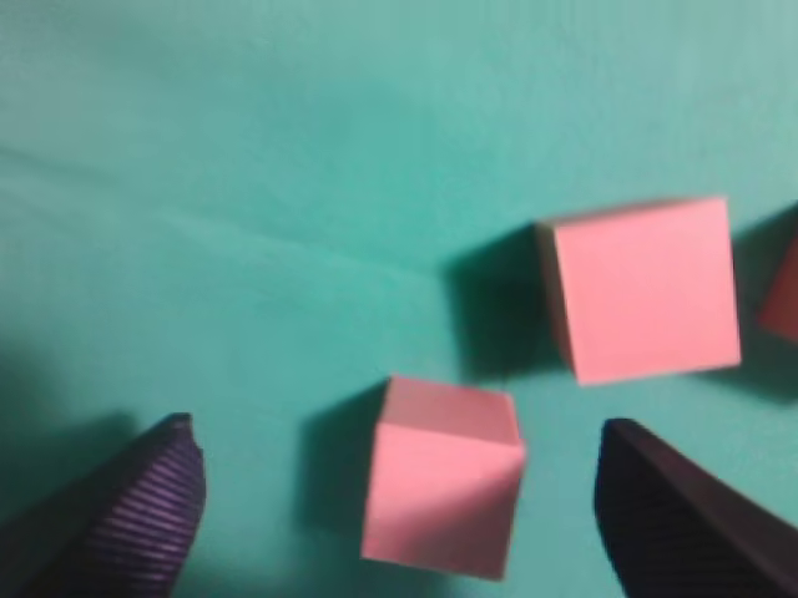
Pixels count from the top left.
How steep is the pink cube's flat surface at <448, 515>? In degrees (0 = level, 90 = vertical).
2°
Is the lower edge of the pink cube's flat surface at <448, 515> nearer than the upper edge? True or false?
false
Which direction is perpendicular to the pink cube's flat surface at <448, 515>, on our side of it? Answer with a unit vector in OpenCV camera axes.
(-0.13, 0.13, -0.98)
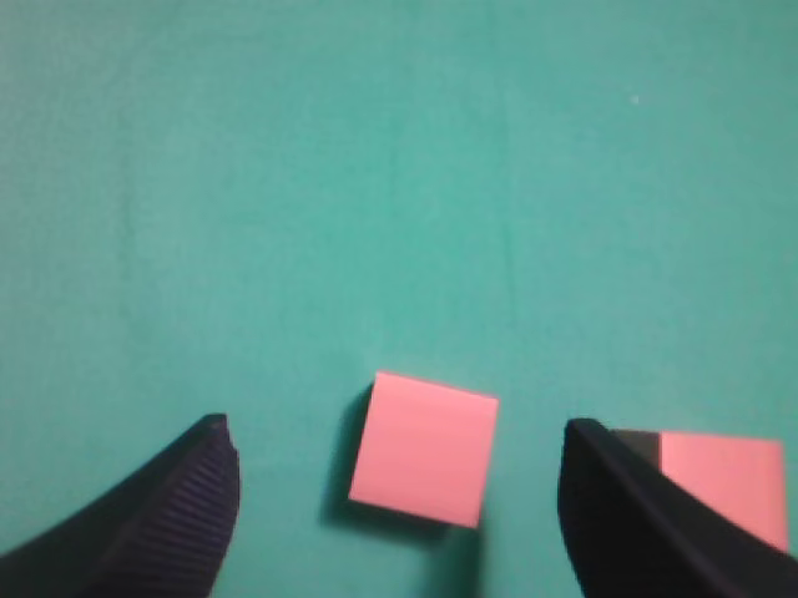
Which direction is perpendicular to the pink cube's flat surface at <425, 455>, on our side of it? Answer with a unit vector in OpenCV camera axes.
(0.05, -0.19, -0.98)
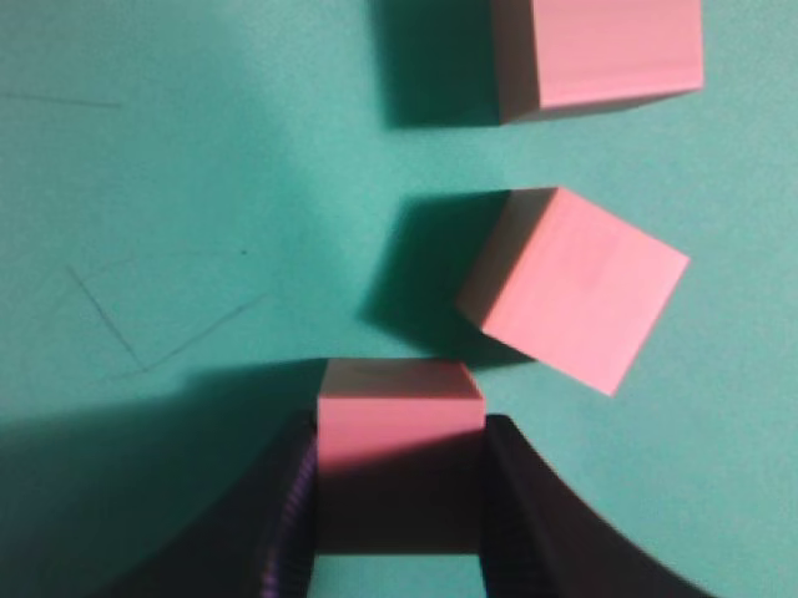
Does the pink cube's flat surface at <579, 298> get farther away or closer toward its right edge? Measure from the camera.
farther away
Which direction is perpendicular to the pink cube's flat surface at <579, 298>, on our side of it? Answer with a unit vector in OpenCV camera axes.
(0.07, 0.15, -0.99)
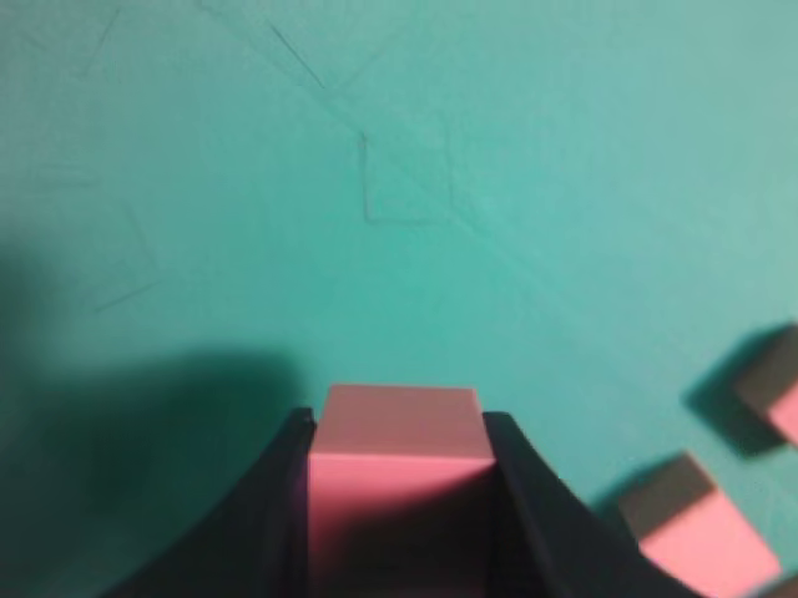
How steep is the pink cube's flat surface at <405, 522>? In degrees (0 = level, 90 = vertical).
8°
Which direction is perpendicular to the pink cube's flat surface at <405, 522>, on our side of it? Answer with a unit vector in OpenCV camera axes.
(-0.02, 0.24, -0.97)
